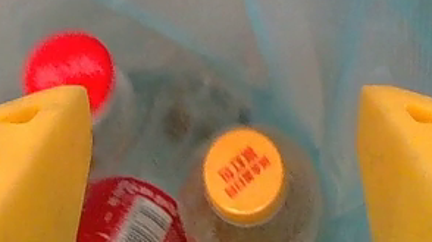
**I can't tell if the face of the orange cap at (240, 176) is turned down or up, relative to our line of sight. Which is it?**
up

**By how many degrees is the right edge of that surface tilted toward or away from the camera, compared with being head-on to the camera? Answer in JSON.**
{"direction": "toward", "degrees": 1}

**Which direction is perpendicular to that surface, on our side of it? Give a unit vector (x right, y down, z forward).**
x=-0.04, y=-0.30, z=-0.95

